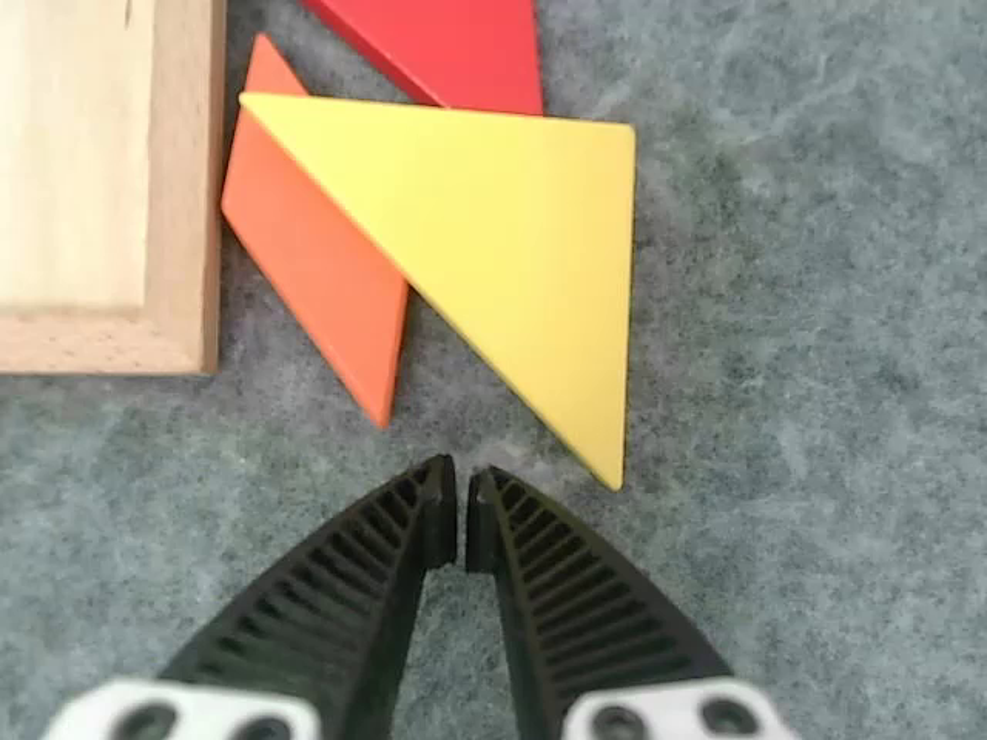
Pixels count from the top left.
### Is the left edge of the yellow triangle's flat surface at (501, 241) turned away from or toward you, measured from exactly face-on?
toward

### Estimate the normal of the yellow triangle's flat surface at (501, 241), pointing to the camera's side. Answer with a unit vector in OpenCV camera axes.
[0.16, -0.01, -0.99]

